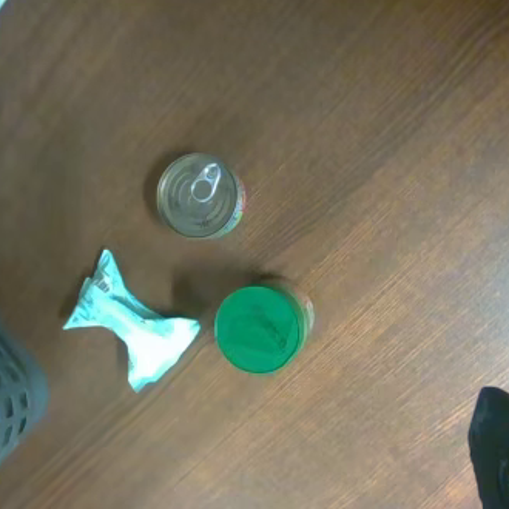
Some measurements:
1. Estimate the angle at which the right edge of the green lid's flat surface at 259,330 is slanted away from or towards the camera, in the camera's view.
Towards the camera by 13 degrees.
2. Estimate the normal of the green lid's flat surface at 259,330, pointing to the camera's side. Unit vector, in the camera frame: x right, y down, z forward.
x=-0.23, y=0.05, z=-0.97
